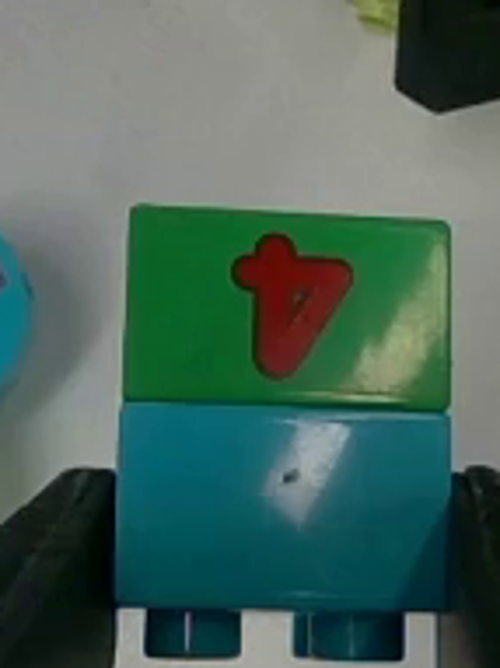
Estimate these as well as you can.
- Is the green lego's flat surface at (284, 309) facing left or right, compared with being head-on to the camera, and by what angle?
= 6 degrees right
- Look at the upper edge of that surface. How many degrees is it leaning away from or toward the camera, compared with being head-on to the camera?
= 15 degrees away from the camera
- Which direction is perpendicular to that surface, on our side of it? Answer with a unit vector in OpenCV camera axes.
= [0.07, -0.23, -0.97]
